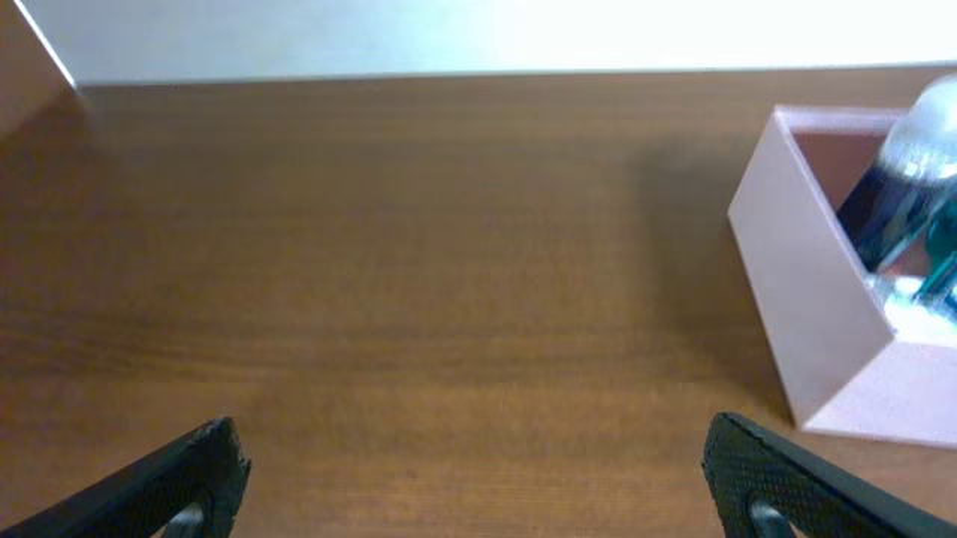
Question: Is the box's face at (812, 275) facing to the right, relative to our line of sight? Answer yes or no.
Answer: No

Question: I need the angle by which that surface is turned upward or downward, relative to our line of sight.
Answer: 7° up

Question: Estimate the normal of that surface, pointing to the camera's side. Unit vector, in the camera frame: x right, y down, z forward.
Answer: (-0.99, -0.06, 0.13)

